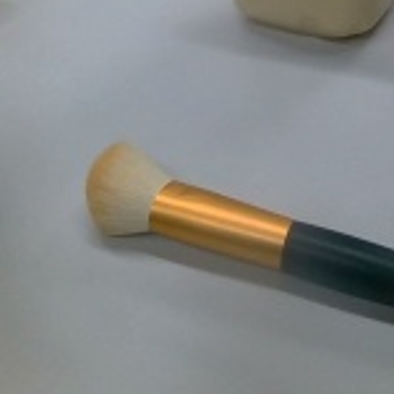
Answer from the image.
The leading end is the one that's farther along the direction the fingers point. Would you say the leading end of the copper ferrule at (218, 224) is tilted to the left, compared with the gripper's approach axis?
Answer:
Yes.
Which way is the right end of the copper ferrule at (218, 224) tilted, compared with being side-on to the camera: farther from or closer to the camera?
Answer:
Closer.
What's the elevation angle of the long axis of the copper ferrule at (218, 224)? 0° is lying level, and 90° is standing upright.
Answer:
3°.
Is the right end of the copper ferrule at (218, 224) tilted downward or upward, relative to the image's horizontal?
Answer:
Down.
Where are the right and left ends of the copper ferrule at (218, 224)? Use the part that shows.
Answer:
(285, 246) and (153, 202)
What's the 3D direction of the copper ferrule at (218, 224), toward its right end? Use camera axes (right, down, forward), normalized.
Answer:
x=0.91, y=0.29, z=-0.31
